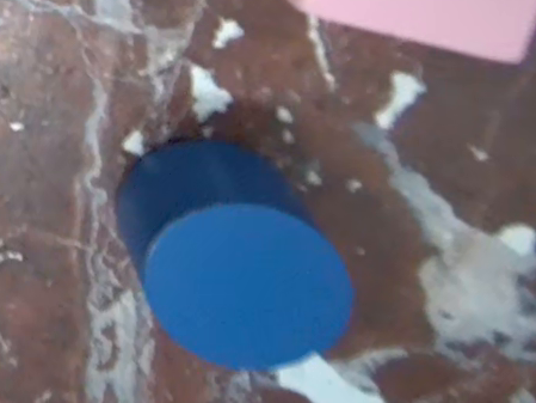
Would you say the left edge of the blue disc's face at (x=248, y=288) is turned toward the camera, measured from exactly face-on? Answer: Yes.
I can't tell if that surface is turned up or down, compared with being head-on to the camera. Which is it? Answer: Down.
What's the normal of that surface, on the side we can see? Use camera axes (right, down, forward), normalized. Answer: [0.31, 0.59, -0.74]
